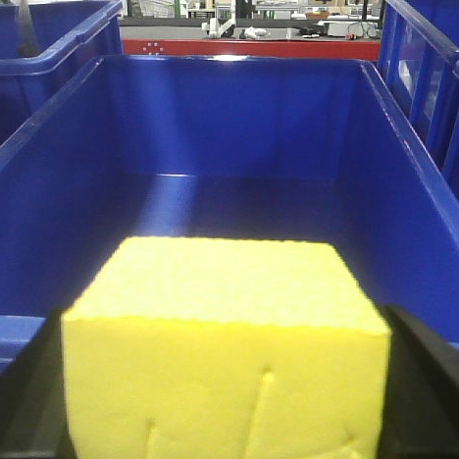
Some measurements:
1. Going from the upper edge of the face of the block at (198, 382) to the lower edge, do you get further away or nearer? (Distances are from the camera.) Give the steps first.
Normal (right, down, forward): (-0.02, 0.37, -0.93)
Result: Further away
